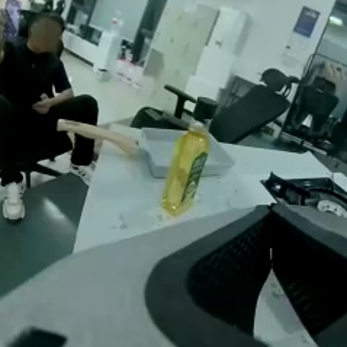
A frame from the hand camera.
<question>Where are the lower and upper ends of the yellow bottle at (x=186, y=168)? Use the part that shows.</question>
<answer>(x=172, y=215) and (x=201, y=123)</answer>
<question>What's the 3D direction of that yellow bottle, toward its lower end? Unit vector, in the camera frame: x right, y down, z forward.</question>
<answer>[-0.25, 0.83, 0.50]</answer>
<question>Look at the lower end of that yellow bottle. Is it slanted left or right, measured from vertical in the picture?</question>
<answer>Left.</answer>
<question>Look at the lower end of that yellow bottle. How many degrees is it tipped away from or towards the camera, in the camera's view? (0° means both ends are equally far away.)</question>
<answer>29° away.</answer>
